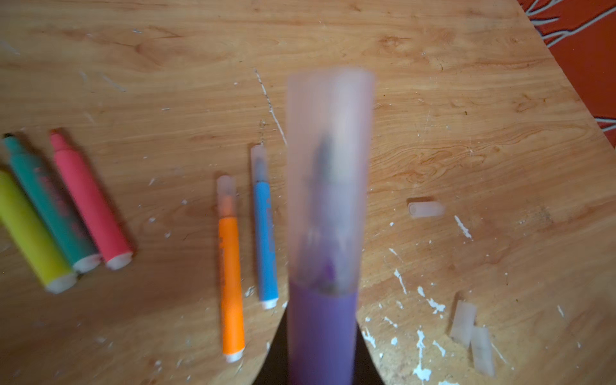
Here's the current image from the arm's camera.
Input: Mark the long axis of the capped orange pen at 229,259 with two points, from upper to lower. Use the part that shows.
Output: 224,175 and 235,361
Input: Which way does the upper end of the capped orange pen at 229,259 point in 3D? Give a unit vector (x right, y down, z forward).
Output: [-0.17, -0.95, 0.27]
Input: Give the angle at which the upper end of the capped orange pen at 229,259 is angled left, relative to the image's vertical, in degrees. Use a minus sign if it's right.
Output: 3
